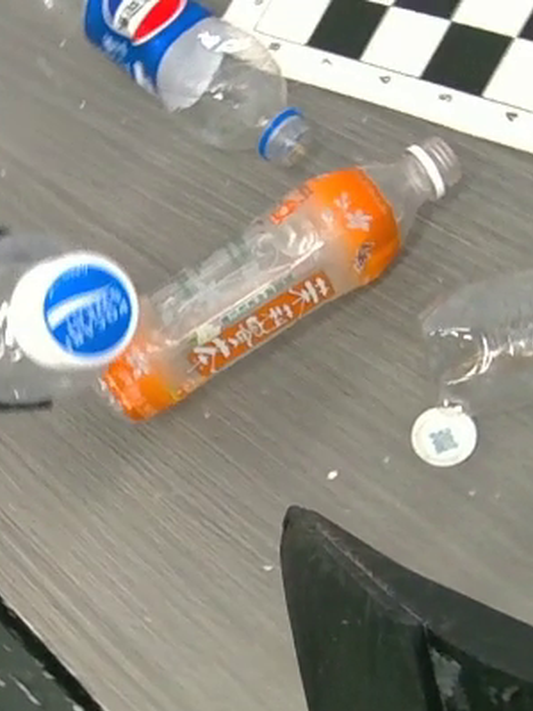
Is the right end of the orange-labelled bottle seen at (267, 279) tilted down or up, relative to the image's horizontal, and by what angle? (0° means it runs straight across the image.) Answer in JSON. {"direction": "up", "degrees": 36}
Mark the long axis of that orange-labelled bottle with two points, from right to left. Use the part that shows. (449, 145) and (107, 396)
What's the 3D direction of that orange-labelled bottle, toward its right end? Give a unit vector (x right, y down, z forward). [0.81, -0.58, -0.03]
